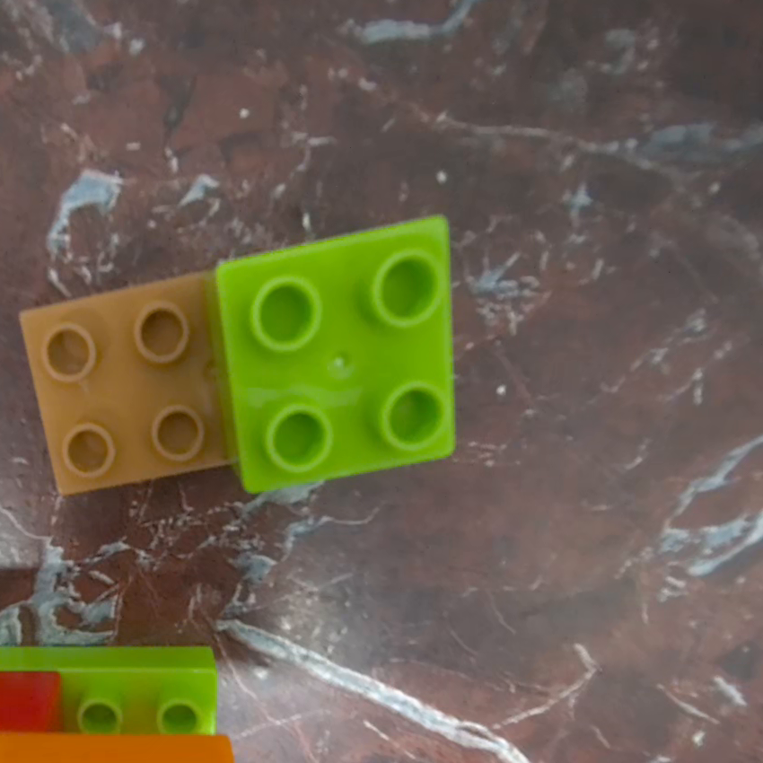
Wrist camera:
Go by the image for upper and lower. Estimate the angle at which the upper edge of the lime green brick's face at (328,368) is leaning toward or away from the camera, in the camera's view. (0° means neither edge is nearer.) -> Toward the camera by 5 deg
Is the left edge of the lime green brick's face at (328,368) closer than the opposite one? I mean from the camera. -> Yep
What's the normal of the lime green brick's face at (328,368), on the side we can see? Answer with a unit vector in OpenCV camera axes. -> (0.30, 0.10, -0.95)
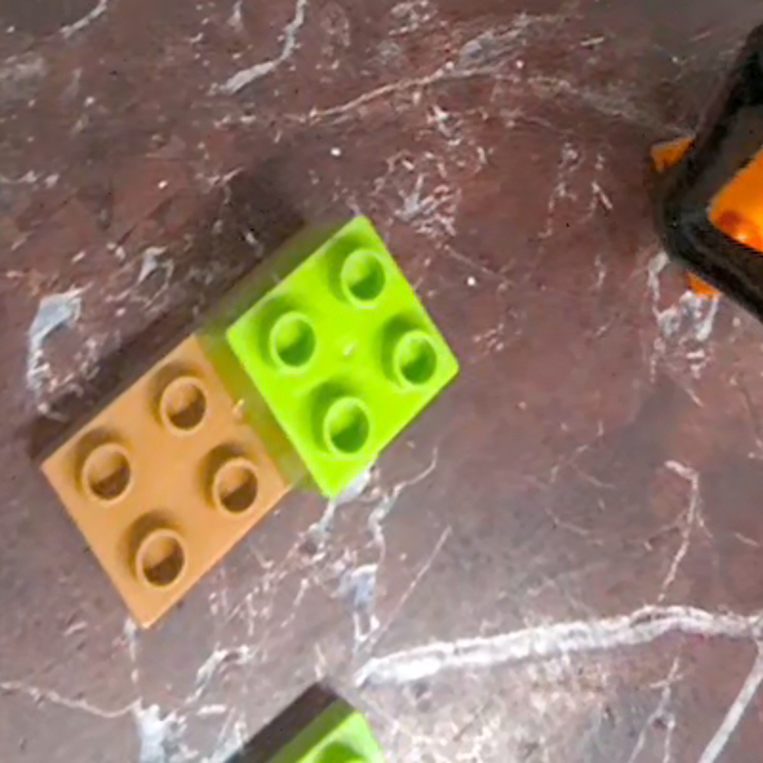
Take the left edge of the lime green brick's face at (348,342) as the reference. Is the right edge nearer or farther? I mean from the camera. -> Farther
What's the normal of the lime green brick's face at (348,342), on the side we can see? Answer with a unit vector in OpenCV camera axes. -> (0.38, 0.04, -0.93)
